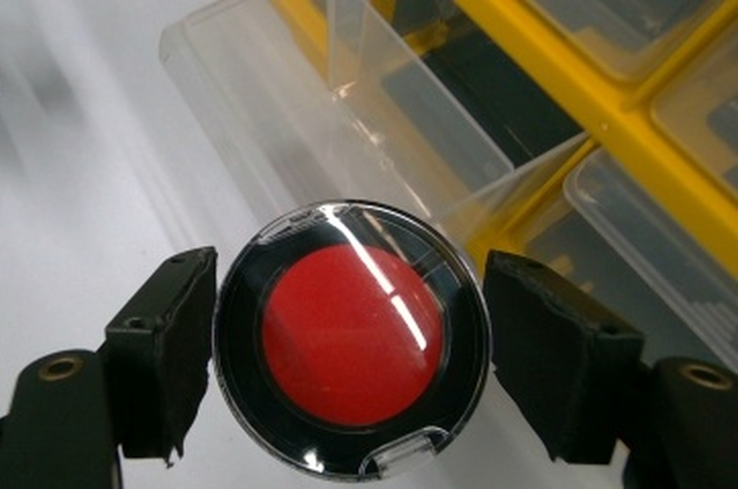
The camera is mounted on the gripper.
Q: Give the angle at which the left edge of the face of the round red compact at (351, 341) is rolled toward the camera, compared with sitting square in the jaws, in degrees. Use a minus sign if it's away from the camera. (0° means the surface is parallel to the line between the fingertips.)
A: -1
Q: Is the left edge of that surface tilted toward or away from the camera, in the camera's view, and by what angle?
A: toward by 5°
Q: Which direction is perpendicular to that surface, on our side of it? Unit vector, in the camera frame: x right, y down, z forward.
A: x=0.12, y=-0.27, z=-0.95
